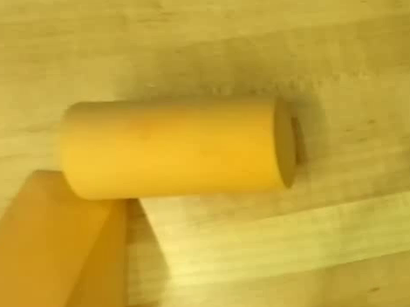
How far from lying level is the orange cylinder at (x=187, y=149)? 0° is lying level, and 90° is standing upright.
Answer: 1 degree
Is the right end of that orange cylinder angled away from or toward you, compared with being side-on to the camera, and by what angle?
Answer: toward me by 20 degrees
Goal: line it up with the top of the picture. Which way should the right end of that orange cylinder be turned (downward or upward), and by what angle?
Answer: turn it downward by 2 degrees
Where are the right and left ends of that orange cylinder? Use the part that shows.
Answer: (x=295, y=146) and (x=60, y=153)
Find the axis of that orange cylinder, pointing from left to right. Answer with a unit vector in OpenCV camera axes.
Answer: (0.95, -0.05, -0.32)
